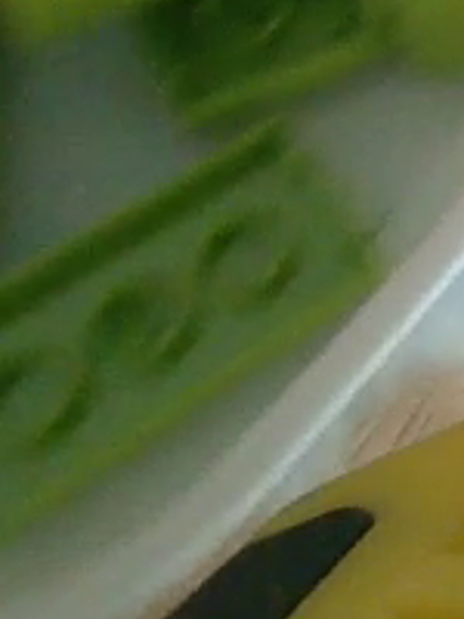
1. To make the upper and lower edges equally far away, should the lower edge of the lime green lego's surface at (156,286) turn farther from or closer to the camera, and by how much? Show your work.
Normal (right, down, forward): x=-0.14, y=-0.15, z=-0.98
Result: turn it farther from the camera by 10 degrees
